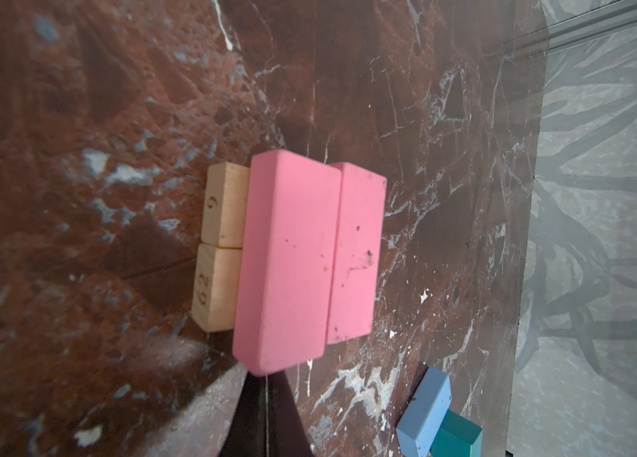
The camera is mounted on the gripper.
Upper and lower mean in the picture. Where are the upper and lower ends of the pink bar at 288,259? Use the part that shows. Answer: 298,151 and 277,378
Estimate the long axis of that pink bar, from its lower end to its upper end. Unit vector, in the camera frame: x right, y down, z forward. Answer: x=0.10, y=-1.00, z=0.01
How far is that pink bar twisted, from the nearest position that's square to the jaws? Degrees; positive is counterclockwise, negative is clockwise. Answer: -6
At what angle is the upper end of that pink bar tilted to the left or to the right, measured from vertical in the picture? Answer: to the right by 5 degrees
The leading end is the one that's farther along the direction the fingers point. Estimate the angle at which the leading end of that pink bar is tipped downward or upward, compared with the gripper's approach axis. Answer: upward by 64 degrees
